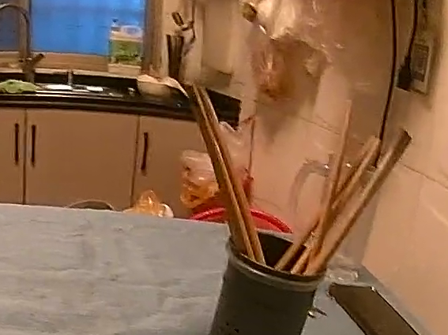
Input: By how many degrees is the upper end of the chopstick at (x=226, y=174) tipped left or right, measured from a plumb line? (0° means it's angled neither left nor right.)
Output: Left by 30 deg.
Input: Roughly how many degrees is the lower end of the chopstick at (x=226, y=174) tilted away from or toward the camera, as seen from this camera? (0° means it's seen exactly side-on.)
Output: Toward by 1 deg.
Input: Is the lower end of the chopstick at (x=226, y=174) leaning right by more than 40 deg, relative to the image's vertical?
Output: No.
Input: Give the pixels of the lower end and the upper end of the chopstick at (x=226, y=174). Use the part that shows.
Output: (x=255, y=267) and (x=192, y=85)
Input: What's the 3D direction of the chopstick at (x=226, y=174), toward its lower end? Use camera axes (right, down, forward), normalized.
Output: (0.32, 0.95, -0.04)
